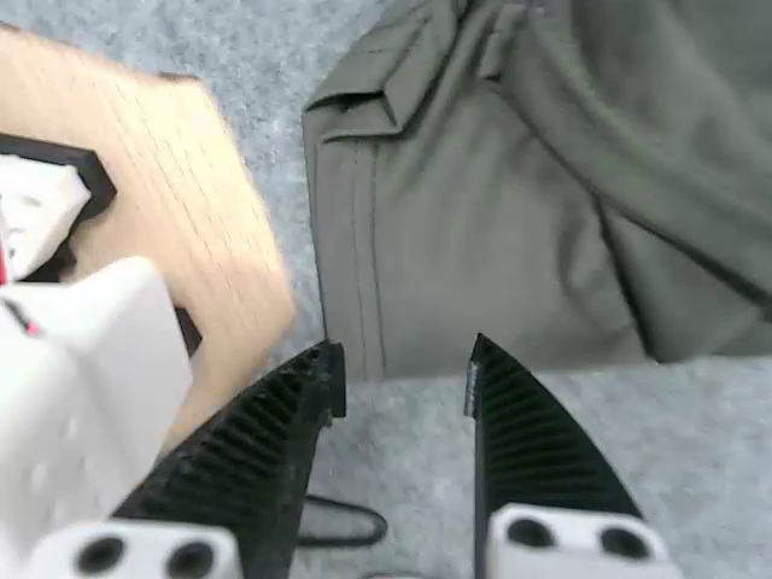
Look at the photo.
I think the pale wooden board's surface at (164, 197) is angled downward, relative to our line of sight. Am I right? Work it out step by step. Normal (right, down, forward): [0.01, 0.45, -0.89]
Result: yes
